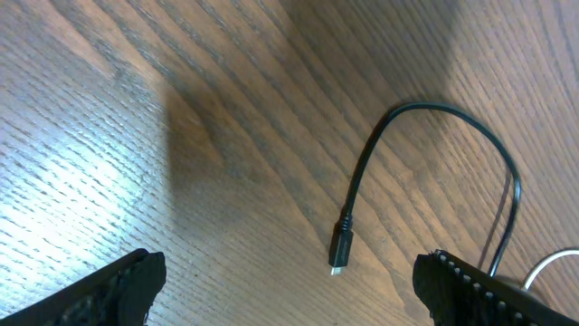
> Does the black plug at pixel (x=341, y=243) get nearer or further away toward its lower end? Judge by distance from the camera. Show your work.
Ends: lower (x=335, y=275); upper (x=346, y=213)
Axis, upper to lower (right, down, forward): x=-0.14, y=0.98, z=0.15
Result: Further away
